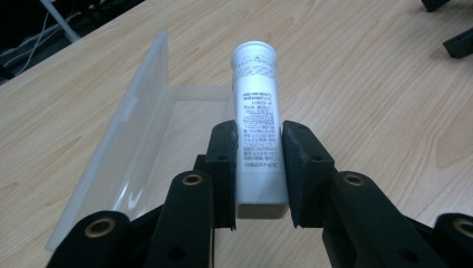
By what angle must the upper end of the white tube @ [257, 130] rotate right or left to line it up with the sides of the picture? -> turn it 3° right
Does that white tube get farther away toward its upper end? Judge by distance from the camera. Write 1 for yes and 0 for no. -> 1
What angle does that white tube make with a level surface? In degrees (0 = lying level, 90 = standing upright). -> 8°
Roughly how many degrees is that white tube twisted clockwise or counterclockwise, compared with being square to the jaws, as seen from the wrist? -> 1° counterclockwise
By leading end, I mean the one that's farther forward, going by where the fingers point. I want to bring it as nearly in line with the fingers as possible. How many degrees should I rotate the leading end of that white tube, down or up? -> turn it 47° down
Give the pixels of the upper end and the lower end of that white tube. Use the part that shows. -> [252, 41] and [262, 218]
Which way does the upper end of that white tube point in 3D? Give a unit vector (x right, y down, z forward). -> (-0.01, -0.90, 0.43)
